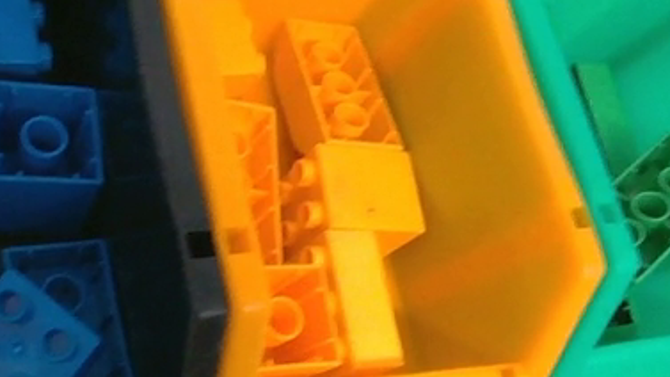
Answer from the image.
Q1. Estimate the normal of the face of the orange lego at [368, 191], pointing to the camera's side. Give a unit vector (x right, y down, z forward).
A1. [0.50, -0.44, -0.74]

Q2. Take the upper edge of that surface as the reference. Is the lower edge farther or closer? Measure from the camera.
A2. Closer

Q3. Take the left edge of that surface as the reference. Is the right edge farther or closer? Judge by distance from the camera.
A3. Farther

